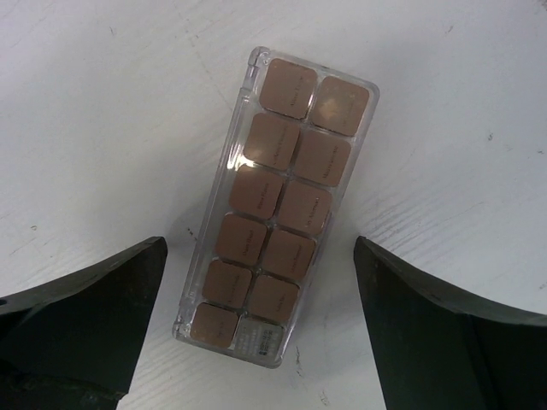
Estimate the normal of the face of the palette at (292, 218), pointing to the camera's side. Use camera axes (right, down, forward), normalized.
[-0.01, 0.17, -0.99]
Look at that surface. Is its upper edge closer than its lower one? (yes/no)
Yes.
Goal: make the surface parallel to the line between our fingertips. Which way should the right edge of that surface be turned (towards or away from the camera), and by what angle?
0°.
